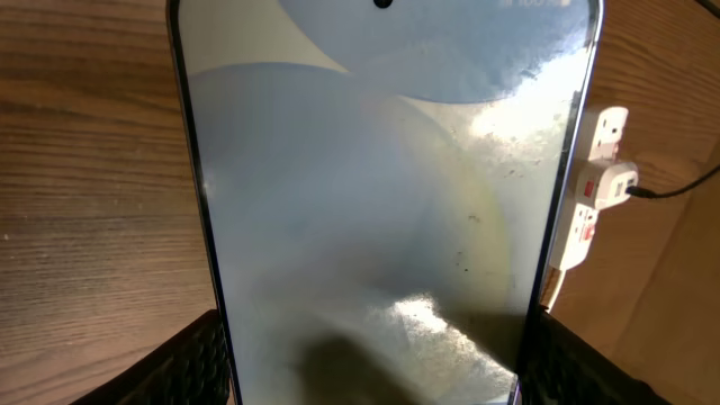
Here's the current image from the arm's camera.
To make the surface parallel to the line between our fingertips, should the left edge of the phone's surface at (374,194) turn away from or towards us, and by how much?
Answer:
0°.
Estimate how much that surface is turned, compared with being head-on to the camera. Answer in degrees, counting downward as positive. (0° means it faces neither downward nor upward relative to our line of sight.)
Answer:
18
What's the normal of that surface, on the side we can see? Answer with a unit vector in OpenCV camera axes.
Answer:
[-0.01, 0.33, -0.94]
